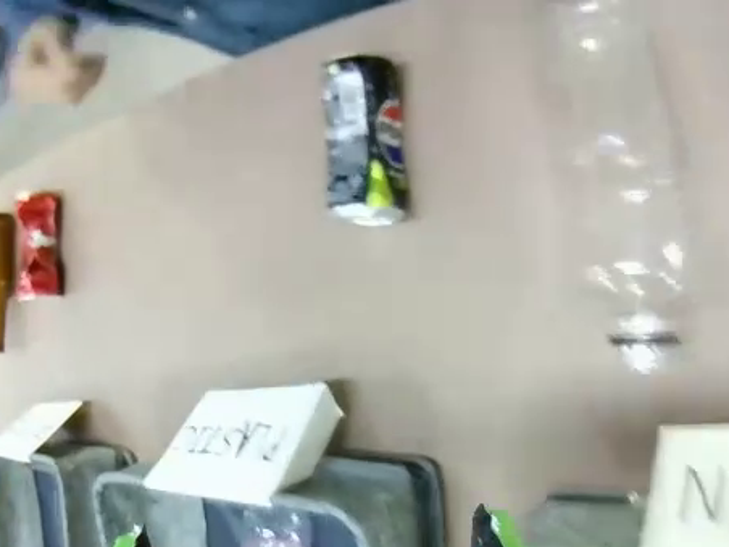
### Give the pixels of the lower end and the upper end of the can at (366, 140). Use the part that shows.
(370, 225) and (360, 55)

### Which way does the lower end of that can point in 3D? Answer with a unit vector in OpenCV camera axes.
(0.03, 1.00, -0.05)

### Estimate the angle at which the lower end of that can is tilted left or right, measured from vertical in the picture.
right by 3 deg

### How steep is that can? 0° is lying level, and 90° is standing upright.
2 deg

